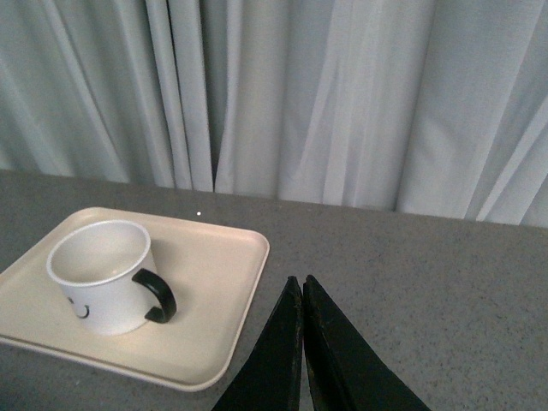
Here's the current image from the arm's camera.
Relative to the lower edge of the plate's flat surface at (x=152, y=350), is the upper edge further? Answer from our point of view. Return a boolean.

True

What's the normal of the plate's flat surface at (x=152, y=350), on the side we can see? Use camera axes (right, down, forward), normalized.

[0.00, -0.84, -0.55]

